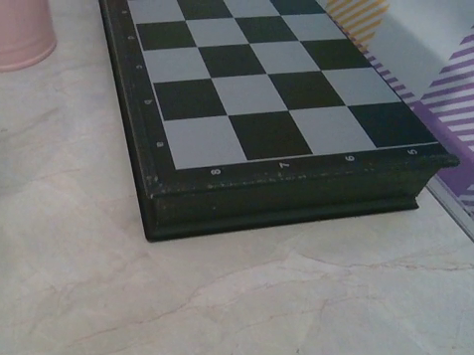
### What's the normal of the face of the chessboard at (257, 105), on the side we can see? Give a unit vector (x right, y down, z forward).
x=0.19, y=-0.69, z=-0.70

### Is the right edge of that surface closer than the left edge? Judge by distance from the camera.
No.

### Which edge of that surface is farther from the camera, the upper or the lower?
The upper edge.

